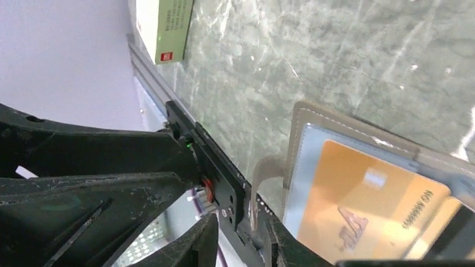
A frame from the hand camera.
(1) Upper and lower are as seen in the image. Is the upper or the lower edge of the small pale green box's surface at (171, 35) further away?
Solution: lower
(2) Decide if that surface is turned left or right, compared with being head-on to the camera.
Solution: right
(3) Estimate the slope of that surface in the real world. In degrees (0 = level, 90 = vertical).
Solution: 89 degrees
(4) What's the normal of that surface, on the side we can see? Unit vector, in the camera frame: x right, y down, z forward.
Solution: [0.39, 0.86, -0.33]
